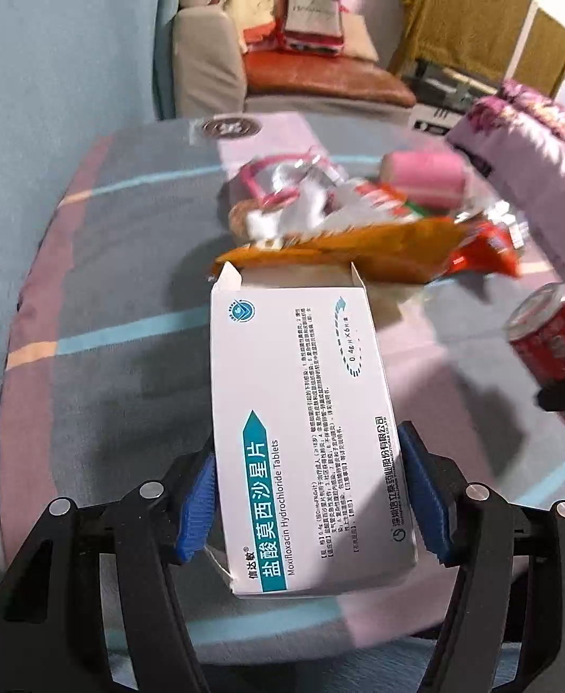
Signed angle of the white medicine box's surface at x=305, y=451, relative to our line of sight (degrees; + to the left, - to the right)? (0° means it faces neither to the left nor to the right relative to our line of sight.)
-5

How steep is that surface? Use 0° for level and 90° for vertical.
4 degrees

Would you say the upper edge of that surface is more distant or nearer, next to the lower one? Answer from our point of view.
more distant

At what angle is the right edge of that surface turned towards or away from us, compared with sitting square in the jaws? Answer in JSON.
{"direction": "away", "degrees": 5}

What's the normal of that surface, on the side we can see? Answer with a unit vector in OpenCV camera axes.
x=0.02, y=-0.45, z=-0.89

